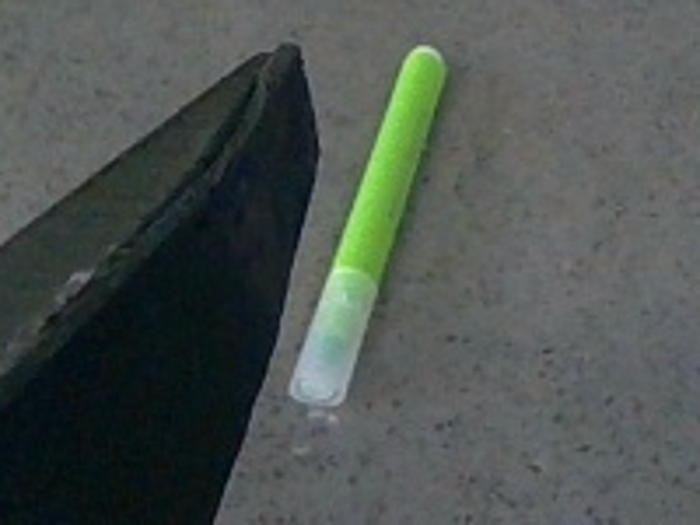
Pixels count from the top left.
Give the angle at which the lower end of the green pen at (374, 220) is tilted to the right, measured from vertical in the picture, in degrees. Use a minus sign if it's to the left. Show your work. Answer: Ends: lower (312, 405); upper (432, 48)
Result: -18
